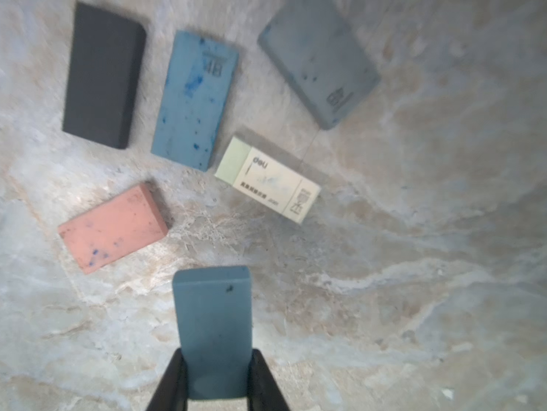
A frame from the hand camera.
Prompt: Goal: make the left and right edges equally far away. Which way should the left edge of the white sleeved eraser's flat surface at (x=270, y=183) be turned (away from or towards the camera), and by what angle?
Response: turn it 8 deg away from the camera

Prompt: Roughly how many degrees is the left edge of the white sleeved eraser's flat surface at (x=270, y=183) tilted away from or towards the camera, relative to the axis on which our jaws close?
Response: 3 deg away

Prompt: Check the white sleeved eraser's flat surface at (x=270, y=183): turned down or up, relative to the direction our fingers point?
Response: up

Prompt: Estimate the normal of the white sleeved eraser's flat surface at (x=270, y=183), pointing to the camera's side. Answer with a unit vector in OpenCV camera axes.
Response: [0.15, 0.23, -0.96]

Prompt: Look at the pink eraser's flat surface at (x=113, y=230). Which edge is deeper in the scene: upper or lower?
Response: lower

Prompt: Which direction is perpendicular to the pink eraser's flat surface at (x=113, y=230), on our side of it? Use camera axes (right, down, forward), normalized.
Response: [0.19, 0.21, -0.96]

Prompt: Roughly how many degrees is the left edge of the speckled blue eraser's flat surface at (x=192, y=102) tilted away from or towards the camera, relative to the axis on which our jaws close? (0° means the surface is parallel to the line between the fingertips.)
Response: 2 deg away

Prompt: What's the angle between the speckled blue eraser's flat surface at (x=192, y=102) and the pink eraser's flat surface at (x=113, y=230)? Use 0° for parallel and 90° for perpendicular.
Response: 1 deg

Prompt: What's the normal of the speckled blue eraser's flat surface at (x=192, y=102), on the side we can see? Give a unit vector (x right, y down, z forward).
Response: [0.17, 0.20, -0.97]

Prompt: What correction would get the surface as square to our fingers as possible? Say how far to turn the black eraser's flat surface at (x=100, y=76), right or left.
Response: turn it 1 deg left

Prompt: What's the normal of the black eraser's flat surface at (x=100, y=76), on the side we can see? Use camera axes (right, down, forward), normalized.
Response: [0.21, 0.21, -0.96]

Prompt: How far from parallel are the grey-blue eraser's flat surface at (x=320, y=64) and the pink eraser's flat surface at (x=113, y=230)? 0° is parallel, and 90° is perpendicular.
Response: 1 deg

